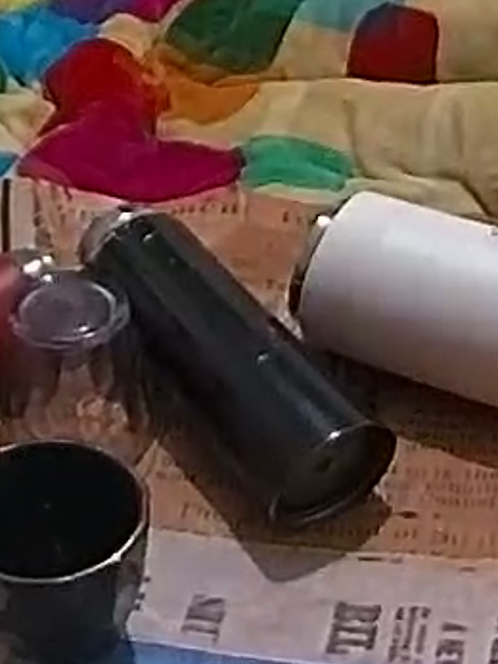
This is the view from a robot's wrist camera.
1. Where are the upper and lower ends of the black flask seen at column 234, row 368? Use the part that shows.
column 121, row 219 and column 351, row 512
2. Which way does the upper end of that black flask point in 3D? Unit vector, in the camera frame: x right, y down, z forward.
x=-0.50, y=-0.64, z=0.59
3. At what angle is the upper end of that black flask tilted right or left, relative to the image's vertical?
left by 38 degrees
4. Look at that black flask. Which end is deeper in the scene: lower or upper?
upper
